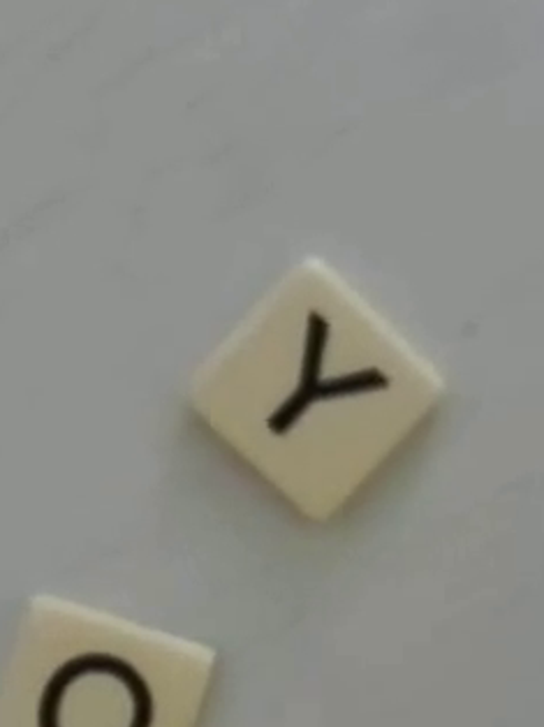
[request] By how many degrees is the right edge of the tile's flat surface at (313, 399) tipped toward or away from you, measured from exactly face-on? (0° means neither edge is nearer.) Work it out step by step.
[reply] Normal (right, down, forward): [-0.10, -0.03, -0.99]
Result: 5 deg toward me
